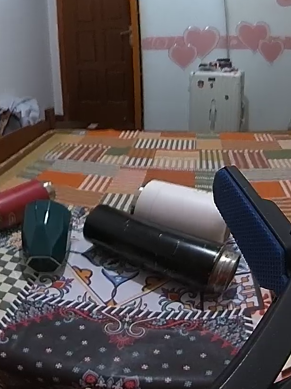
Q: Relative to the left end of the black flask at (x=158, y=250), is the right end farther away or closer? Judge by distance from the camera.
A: closer
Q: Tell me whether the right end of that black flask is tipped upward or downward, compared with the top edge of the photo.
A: down
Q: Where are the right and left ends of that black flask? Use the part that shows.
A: (x=232, y=279) and (x=86, y=215)
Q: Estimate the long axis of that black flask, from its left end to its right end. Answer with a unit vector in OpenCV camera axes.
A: [0.81, 0.31, -0.50]
